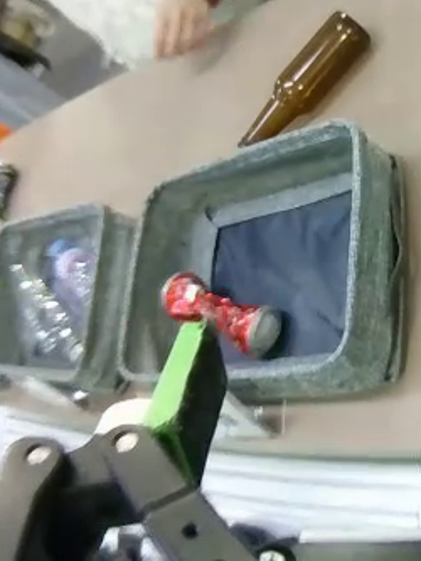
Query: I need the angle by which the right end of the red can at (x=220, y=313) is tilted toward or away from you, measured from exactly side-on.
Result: 41° toward
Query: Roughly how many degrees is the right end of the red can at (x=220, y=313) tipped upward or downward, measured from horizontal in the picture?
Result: 25° down
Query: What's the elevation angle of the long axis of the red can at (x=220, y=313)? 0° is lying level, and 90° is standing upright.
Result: 7°
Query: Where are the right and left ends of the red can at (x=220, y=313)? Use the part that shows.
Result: (x=277, y=339) and (x=163, y=286)
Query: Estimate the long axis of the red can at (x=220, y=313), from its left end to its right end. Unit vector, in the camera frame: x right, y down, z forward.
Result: (0.68, 0.29, -0.68)
